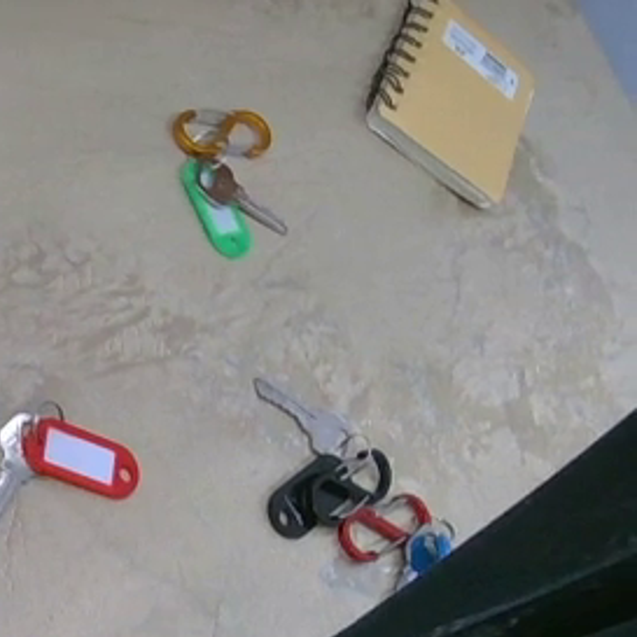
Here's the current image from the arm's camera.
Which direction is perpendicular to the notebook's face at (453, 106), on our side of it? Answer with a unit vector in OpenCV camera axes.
(0.66, -0.42, -0.62)
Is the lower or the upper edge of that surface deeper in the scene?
Upper.
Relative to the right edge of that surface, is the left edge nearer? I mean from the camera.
Yes.
